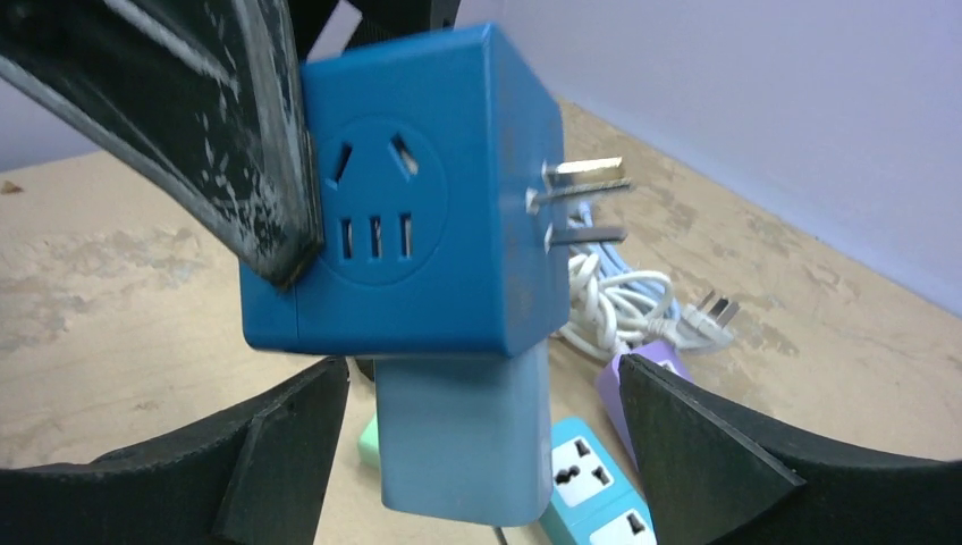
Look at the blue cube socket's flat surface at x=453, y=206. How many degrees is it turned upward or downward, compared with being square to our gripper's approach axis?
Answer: Up by 40°.
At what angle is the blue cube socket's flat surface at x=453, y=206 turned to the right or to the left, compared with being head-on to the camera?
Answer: Left by 21°.
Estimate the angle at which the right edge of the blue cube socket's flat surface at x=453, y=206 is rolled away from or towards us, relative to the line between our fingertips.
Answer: Towards by 17°.
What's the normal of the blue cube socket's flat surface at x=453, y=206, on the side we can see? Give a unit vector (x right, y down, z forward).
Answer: [-0.31, 0.09, -0.95]
